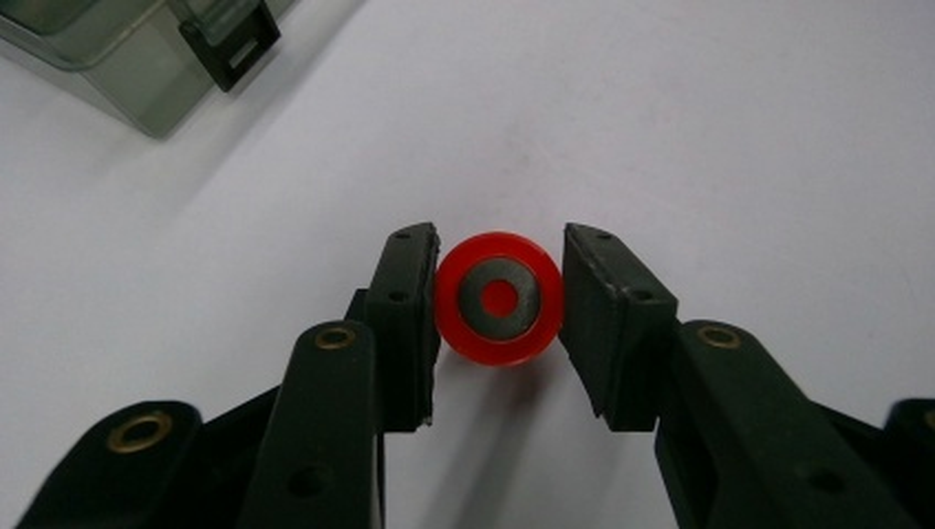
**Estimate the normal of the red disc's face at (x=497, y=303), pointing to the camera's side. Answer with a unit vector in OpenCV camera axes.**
x=0.05, y=-0.06, z=-1.00

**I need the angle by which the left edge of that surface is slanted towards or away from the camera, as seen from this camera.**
Towards the camera by 6°.

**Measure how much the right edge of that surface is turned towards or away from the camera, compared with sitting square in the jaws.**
Away from the camera by 3°.

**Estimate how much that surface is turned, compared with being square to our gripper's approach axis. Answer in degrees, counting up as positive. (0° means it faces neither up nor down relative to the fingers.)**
21

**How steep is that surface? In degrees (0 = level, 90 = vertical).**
19°.

